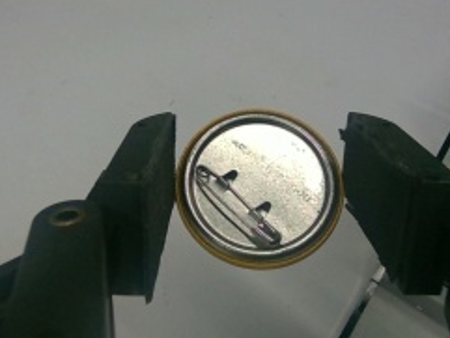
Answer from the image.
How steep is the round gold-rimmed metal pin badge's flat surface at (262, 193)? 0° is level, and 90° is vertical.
18°

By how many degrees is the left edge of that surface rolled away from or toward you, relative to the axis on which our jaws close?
3° away from me

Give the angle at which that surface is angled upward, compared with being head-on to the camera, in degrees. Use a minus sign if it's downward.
10

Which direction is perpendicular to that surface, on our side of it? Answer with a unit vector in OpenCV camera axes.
[-0.04, -0.24, -0.97]

